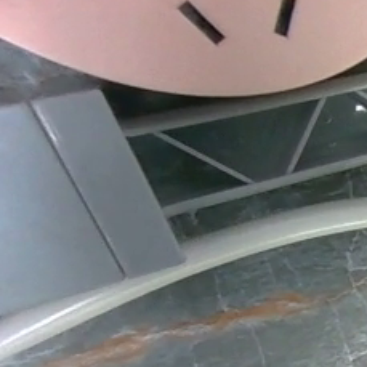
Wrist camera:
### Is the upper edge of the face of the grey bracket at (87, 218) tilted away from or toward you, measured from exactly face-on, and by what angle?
toward by 9 degrees

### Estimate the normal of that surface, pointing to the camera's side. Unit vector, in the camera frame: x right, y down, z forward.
x=0.04, y=0.12, z=-0.99

